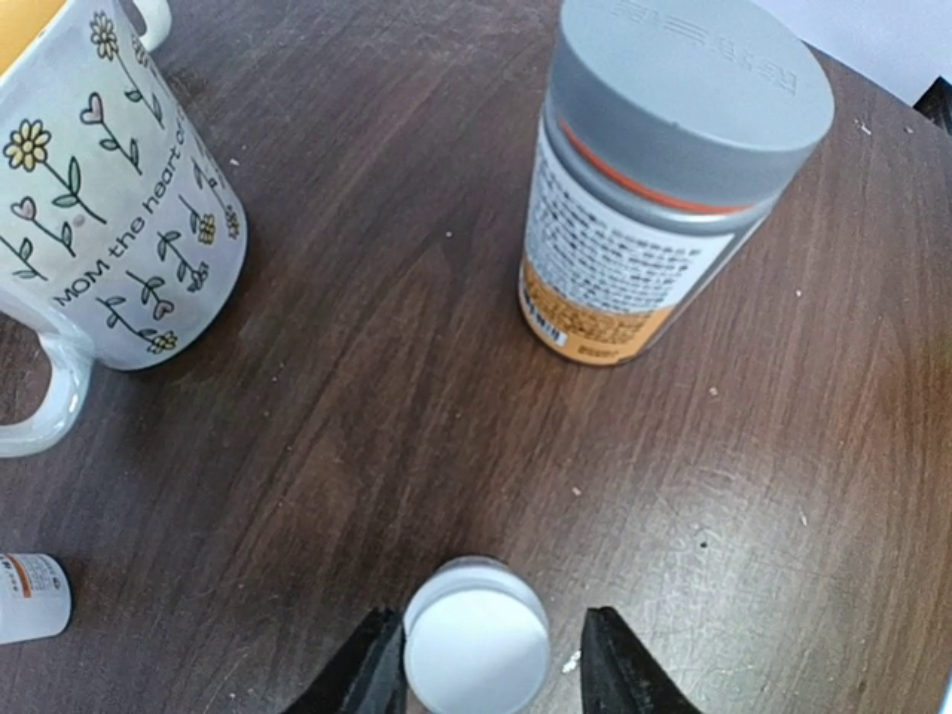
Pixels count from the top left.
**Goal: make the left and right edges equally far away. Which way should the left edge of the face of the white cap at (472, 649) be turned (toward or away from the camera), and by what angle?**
0°

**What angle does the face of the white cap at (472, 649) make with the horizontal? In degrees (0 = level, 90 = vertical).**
2°

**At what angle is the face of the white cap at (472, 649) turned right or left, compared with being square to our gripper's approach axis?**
Right by 4°

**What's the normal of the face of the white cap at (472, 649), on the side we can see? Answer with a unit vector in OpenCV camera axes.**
x=0.01, y=-0.36, z=-0.93

